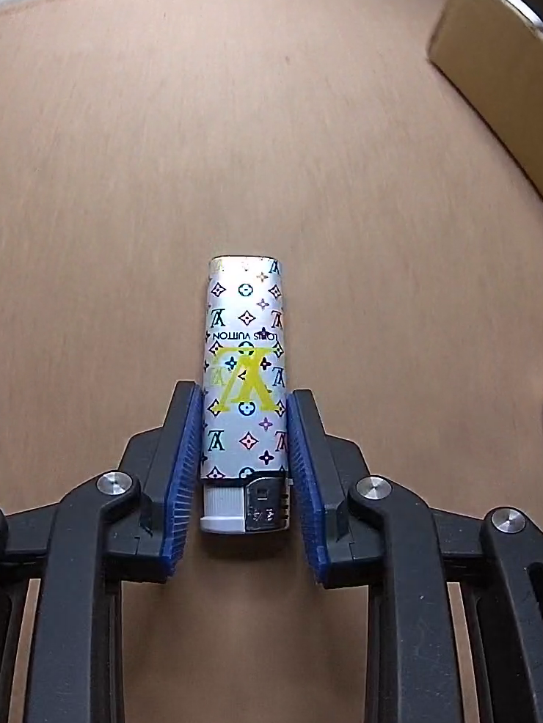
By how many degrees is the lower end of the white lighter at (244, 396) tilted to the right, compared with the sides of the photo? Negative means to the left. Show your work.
Ends: lower (246, 535); upper (242, 256)
Result: 1
